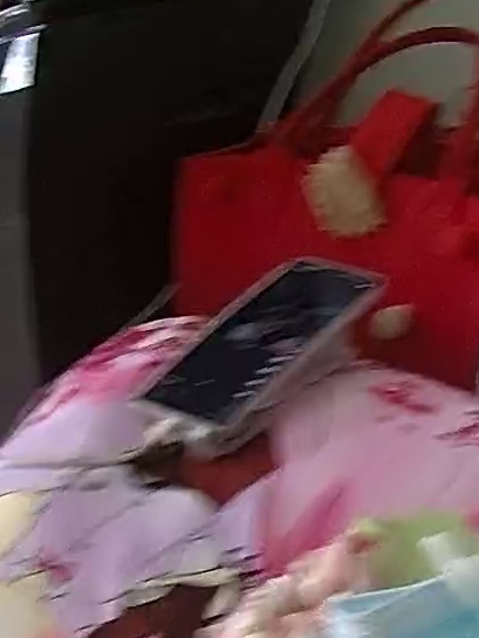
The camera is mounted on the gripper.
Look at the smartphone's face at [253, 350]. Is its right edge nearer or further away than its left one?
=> nearer
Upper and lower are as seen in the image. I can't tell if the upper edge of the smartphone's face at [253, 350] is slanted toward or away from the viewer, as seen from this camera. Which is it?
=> away
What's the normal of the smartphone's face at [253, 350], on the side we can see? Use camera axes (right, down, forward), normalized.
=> [-0.17, -0.80, -0.57]
